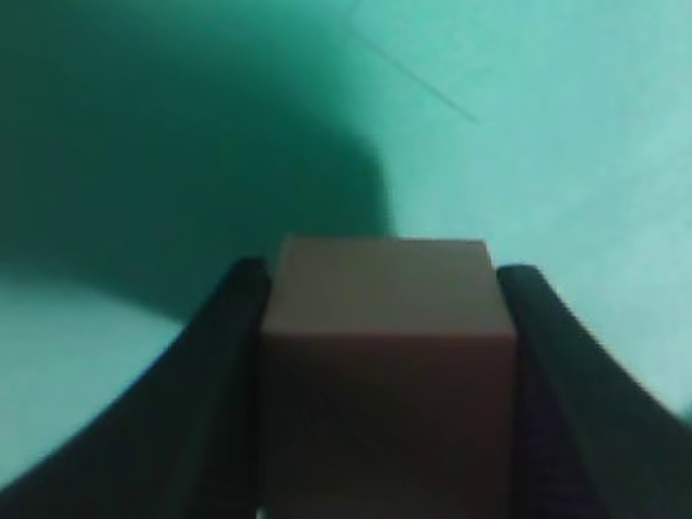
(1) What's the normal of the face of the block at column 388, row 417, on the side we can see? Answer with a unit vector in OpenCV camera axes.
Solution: [-0.06, 0.37, -0.93]
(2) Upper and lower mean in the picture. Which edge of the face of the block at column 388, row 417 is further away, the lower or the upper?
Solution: Lower
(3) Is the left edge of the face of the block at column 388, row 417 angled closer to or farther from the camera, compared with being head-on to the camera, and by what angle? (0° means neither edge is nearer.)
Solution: 1° farther
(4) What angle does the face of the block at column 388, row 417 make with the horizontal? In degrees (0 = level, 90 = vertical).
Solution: 2°
